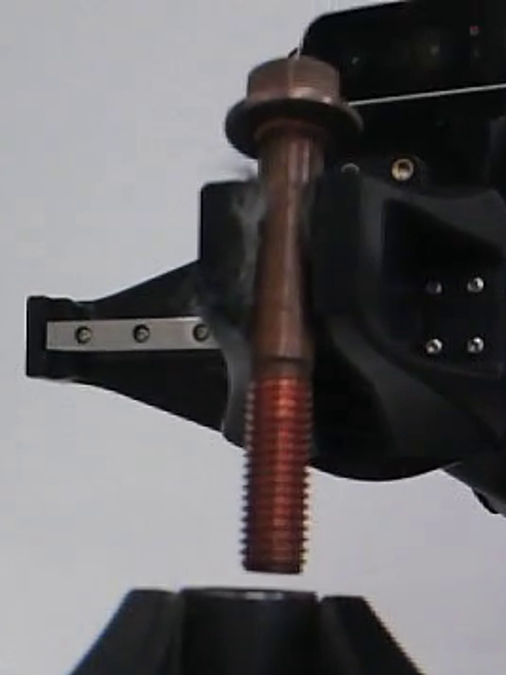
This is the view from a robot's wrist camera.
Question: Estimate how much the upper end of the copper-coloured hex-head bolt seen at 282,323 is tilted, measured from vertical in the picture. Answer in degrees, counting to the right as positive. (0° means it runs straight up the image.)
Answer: 1

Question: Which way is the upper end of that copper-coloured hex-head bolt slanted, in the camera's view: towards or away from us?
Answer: away

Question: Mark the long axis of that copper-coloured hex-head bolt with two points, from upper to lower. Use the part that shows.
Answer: 289,57 and 276,574

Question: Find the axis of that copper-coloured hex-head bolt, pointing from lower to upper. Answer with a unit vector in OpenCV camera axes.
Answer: [0.03, -0.96, 0.26]

